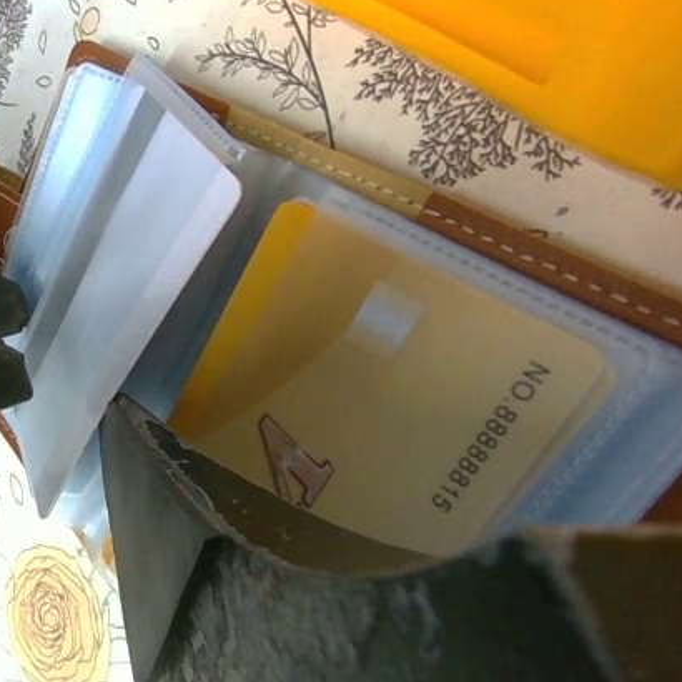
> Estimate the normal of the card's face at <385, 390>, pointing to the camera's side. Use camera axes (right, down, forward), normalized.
x=-0.34, y=-0.01, z=-0.94
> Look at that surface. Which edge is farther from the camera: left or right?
the left edge
